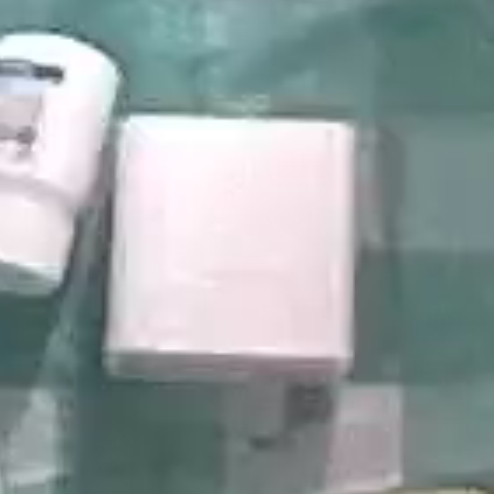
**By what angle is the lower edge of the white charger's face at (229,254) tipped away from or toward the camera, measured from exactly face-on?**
15 degrees toward the camera

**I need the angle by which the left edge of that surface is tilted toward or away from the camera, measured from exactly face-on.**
3 degrees toward the camera

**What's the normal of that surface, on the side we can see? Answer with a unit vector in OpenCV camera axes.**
x=0.06, y=-0.26, z=-0.96

